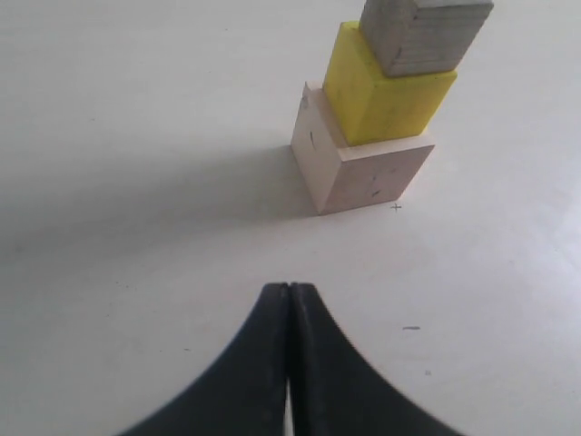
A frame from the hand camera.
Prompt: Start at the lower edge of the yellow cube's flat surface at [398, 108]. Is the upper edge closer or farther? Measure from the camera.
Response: Closer

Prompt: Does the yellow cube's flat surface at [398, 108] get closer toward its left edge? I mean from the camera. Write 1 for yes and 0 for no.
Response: 1

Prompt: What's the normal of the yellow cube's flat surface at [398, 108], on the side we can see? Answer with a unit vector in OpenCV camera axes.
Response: x=0.30, y=0.85, z=-0.44

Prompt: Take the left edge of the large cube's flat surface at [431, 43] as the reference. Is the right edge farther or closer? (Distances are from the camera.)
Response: Farther

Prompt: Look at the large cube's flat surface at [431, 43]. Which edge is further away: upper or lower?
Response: Lower

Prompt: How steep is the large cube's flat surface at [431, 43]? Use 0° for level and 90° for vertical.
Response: 89 degrees

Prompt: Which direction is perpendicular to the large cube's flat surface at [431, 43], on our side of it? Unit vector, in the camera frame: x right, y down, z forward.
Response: x=0.28, y=0.86, z=-0.43

